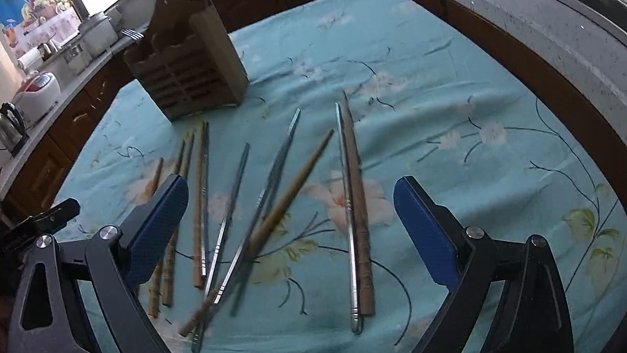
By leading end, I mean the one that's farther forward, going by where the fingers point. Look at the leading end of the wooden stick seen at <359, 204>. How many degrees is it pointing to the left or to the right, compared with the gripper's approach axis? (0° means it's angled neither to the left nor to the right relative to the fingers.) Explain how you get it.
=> Ends: upper <342, 91>; lower <367, 316>
Axis, lower to upper (right, down, forward): (0.00, -0.80, 0.60)
Fingers: (-0.09, -0.51, 0.86)
Result: To the right by 4 degrees
